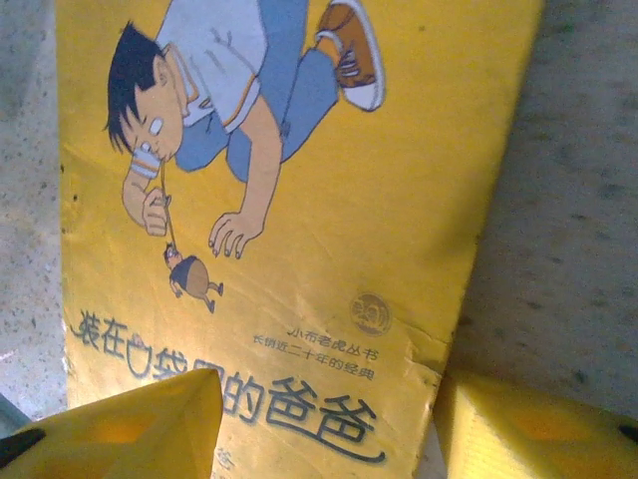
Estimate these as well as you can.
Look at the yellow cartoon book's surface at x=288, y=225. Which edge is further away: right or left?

Left.

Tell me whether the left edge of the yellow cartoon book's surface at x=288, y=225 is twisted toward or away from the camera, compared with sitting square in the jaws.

Away.

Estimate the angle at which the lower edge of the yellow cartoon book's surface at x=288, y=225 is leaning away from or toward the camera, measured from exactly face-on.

9° away.

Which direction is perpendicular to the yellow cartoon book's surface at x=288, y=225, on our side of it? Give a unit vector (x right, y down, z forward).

(-0.48, 0.16, -0.86)

